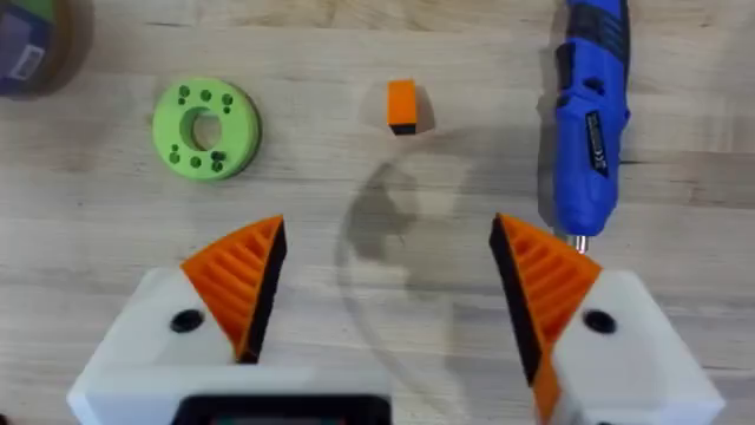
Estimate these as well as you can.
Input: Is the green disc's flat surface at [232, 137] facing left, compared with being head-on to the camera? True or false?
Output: True.
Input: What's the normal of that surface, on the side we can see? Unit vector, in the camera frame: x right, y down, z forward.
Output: x=-0.09, y=0.09, z=-0.99
